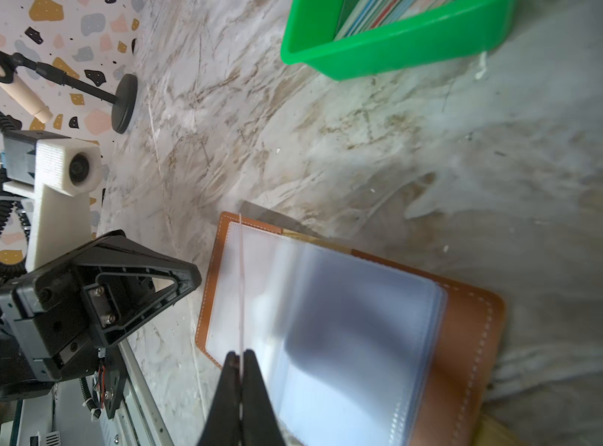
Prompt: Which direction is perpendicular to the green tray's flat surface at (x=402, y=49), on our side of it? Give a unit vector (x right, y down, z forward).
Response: (-0.13, 0.97, 0.20)

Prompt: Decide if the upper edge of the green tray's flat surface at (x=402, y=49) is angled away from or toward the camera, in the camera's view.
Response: Toward.

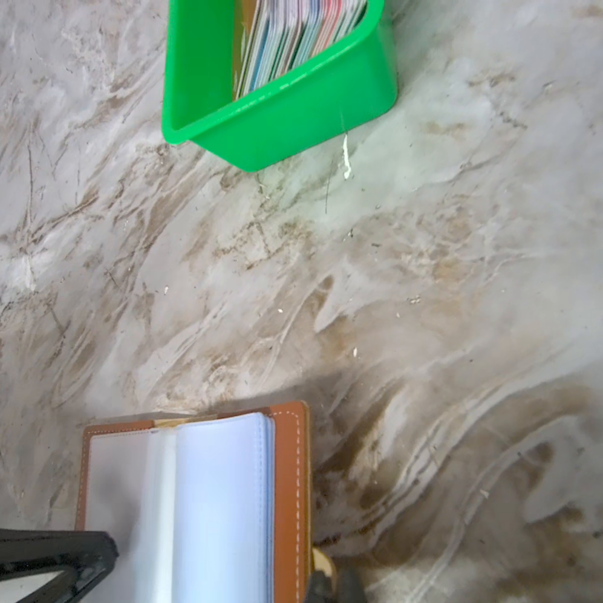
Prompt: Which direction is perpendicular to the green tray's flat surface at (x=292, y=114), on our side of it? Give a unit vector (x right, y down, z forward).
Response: (0.14, 0.98, -0.15)

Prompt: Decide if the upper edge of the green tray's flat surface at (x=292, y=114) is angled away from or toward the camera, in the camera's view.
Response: Toward.

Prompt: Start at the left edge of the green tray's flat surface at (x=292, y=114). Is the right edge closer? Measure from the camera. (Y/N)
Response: N

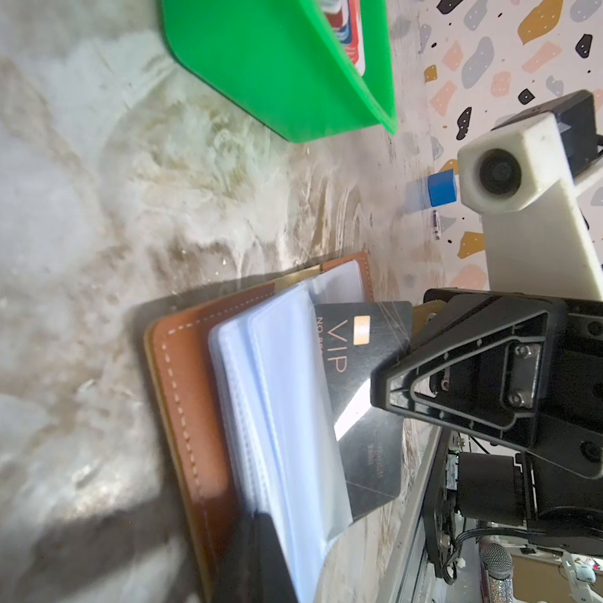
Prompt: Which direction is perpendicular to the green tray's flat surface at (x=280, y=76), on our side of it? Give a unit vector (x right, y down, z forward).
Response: (-0.07, 1.00, 0.02)

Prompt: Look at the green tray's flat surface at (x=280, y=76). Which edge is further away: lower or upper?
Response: Lower.

